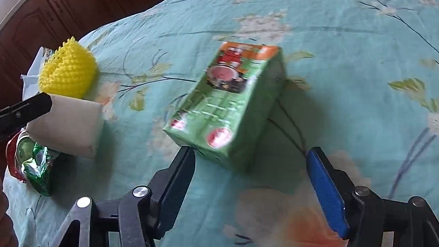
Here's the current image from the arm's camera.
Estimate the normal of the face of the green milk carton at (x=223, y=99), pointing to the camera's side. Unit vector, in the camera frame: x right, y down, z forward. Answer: x=-0.32, y=-0.50, z=-0.81
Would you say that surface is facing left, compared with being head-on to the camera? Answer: yes
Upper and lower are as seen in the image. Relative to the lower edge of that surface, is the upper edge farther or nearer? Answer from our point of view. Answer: farther
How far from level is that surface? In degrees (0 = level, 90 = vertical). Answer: 1 degree
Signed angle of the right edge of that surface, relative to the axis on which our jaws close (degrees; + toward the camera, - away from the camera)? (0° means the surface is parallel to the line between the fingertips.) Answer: 12
